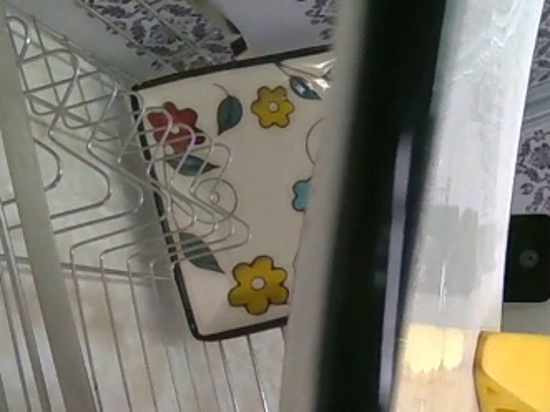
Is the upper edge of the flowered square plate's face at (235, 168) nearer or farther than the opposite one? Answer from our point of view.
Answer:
Farther.
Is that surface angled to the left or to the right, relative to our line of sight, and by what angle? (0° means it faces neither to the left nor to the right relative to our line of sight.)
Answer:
2° right.
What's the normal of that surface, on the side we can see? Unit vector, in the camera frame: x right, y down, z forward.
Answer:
(0.09, -0.28, -0.95)
